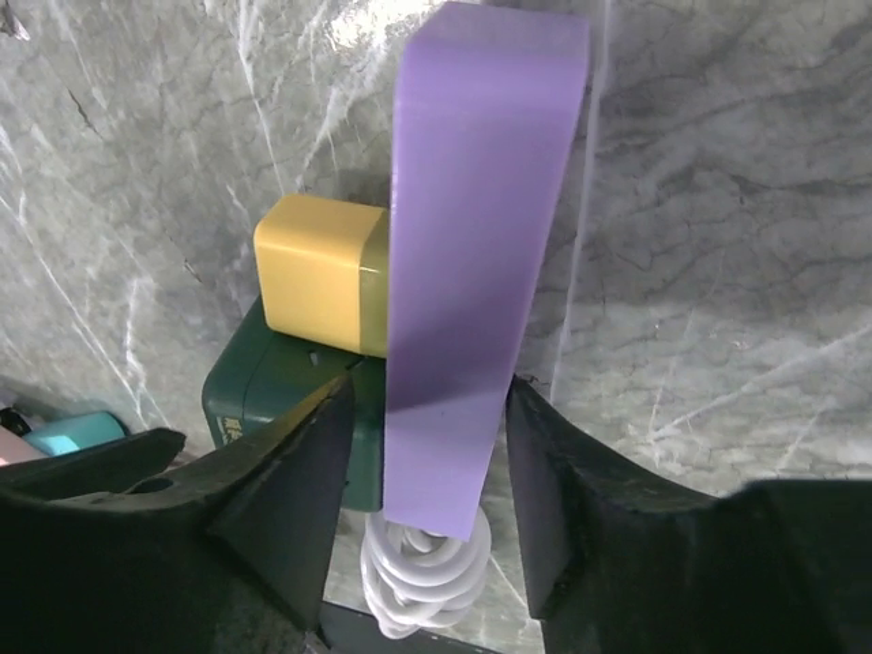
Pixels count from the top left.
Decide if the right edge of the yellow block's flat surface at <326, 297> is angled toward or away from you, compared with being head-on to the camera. Toward me.
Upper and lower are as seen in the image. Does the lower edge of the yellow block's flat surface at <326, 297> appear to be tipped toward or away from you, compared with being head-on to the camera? Away from me.
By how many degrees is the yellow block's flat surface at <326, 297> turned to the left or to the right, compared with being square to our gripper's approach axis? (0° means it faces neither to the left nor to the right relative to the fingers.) 15 degrees to the left.
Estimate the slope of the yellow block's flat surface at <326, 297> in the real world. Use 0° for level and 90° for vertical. 9 degrees.
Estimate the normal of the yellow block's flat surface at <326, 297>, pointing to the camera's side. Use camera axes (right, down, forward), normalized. [-0.28, 0.62, -0.73]
